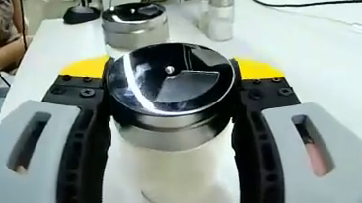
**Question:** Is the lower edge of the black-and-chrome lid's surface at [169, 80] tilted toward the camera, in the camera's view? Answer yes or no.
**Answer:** Yes

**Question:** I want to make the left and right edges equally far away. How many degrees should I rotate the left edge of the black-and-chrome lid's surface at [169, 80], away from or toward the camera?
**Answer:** Turn it toward the camera by 3 degrees

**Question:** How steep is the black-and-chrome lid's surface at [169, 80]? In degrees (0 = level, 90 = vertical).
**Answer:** 7 degrees

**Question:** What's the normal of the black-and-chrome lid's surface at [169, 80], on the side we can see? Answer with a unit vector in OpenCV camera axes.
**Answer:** x=-0.01, y=-0.64, z=-0.77

